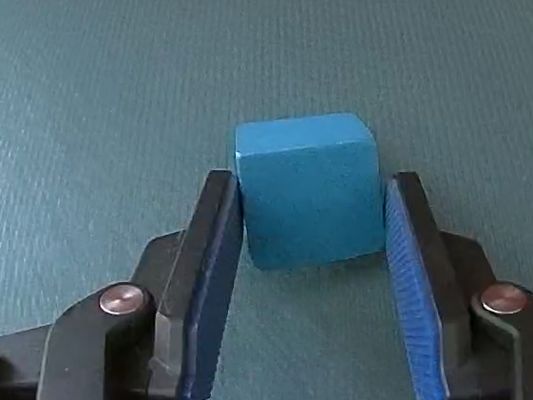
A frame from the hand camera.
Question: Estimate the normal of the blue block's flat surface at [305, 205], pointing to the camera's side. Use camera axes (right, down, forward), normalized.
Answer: [0.01, 0.33, -0.94]

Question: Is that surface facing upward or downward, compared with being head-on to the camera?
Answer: downward

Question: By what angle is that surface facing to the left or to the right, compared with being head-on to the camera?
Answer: to the right by 4 deg

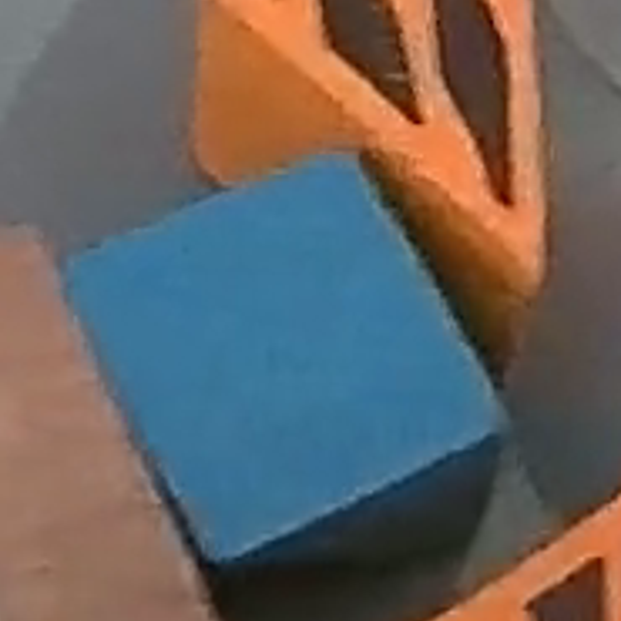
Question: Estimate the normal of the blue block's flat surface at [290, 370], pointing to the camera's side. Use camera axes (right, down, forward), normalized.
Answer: [0.07, -0.43, -0.90]

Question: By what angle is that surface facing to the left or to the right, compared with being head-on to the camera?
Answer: to the right by 4 deg

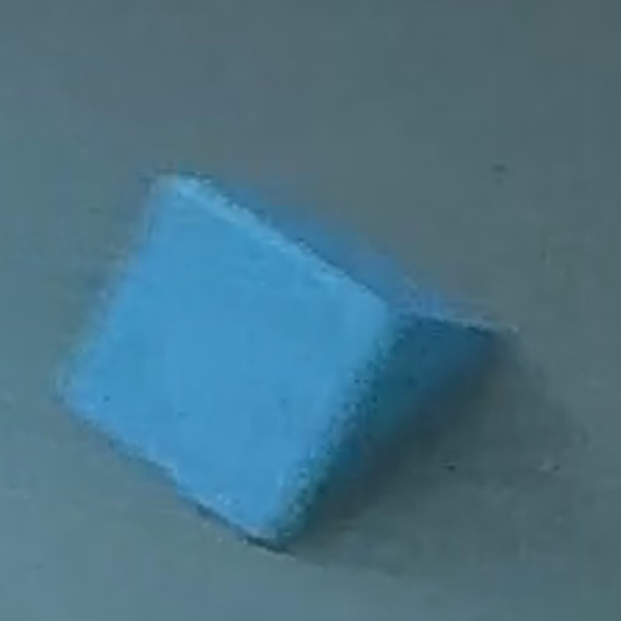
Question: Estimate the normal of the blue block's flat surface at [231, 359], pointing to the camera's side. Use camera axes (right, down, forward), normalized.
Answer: [-0.47, -0.05, -0.88]

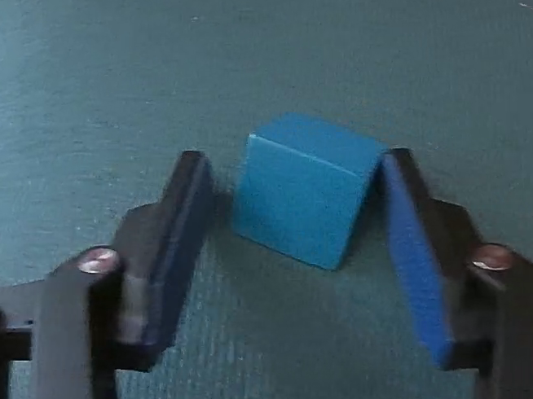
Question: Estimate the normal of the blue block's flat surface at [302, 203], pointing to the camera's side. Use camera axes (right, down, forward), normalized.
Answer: [-0.38, 0.28, -0.88]

